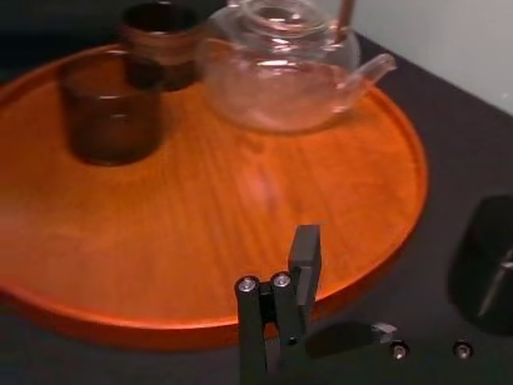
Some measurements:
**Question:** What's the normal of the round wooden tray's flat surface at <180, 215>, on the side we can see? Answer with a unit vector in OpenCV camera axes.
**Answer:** x=0.05, y=-0.74, z=-0.68

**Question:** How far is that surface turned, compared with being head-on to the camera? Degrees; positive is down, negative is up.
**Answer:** -45

